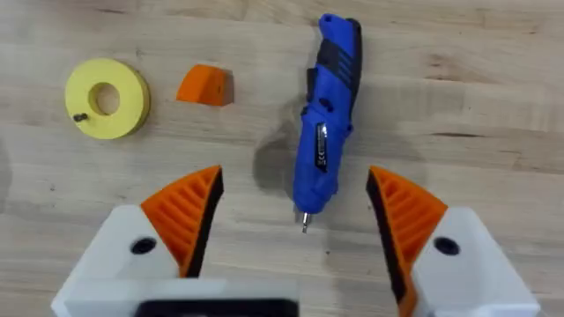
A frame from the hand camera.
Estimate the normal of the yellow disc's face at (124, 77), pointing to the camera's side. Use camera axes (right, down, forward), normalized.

(-0.06, 0.14, -0.99)

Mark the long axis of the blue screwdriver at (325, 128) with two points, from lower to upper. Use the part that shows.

(305, 233) and (348, 16)

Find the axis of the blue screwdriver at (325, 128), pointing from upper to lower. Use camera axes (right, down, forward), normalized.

(-0.19, 0.98, 0.08)

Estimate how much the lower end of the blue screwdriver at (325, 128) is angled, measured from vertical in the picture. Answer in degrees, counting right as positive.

-11

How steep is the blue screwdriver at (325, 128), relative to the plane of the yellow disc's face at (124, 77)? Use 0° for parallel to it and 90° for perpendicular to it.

4 degrees.

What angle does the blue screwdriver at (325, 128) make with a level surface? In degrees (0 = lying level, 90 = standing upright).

3 degrees.

